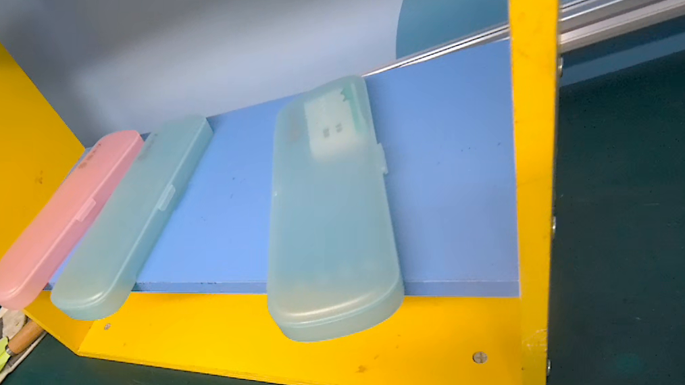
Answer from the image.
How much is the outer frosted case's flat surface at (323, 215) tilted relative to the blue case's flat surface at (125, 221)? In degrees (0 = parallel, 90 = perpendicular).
1°
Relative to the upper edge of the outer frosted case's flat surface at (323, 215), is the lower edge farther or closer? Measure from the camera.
closer
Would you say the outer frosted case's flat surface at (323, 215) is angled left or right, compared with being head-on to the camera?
left
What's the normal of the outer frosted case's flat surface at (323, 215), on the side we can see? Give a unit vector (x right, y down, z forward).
[-0.31, -0.74, -0.60]
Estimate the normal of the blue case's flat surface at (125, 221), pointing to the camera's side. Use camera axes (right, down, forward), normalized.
[-0.29, -0.74, -0.60]
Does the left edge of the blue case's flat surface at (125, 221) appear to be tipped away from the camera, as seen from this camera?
yep
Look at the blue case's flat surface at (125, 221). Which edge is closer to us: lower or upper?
lower
